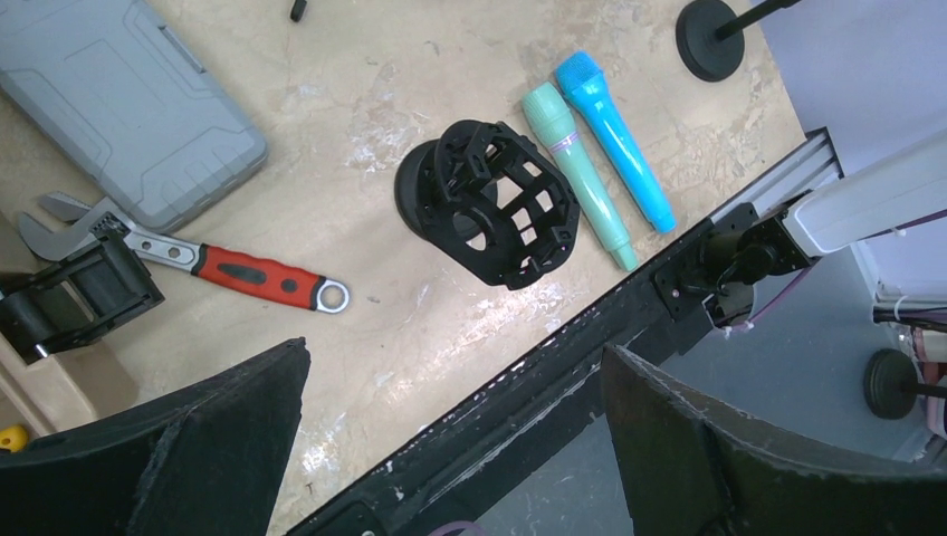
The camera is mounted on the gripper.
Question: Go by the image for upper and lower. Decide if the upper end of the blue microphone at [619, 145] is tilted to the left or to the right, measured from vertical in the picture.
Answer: left

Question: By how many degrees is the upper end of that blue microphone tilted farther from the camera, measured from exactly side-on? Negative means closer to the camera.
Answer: -13

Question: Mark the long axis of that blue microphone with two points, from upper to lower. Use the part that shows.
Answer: [566, 59] and [670, 230]

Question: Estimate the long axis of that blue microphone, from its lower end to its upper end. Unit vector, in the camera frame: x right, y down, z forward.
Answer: x=-0.59, y=-0.77, z=-0.25

